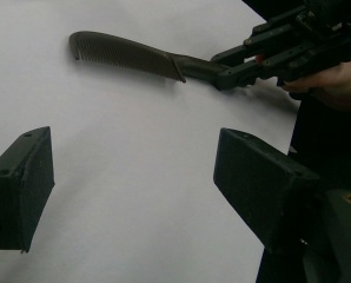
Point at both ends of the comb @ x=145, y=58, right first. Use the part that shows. x=224, y=76 and x=69, y=41
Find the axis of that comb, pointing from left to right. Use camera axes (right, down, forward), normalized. x=0.81, y=0.08, z=0.58
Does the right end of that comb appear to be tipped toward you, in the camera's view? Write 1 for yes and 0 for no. 0
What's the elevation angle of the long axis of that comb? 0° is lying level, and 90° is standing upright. 4°
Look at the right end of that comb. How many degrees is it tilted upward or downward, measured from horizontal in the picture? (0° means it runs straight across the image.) downward by 13°
